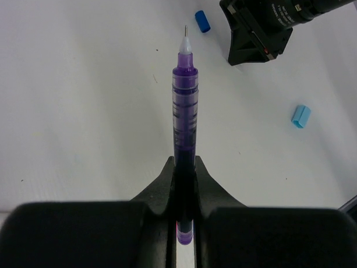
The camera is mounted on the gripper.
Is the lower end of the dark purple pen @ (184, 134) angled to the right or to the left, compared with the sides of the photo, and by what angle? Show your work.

Ends: lower (184, 244); upper (185, 25)
Result: 0 degrees.

